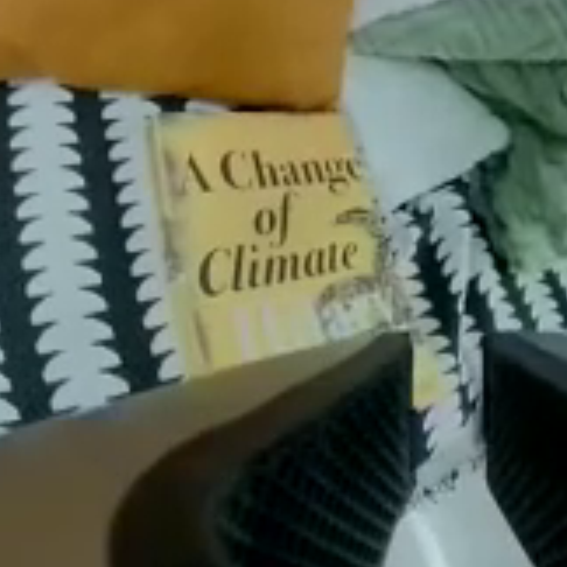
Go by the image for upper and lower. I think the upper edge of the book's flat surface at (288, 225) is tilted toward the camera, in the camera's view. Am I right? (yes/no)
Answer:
no
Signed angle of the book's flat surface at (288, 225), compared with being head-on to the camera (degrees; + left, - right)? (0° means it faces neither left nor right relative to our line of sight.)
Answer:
-23
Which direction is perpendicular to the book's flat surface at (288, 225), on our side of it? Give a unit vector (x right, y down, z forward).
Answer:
(0.35, -0.26, -0.90)
